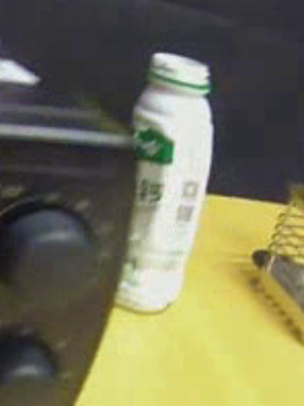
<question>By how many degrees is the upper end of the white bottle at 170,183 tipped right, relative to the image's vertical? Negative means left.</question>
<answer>7</answer>
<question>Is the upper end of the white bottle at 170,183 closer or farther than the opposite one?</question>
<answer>Closer.</answer>
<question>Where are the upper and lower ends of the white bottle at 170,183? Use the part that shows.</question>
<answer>178,55 and 146,312</answer>
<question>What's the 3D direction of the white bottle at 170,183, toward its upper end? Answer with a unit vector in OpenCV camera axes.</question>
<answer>(0.17, -0.94, -0.30)</answer>
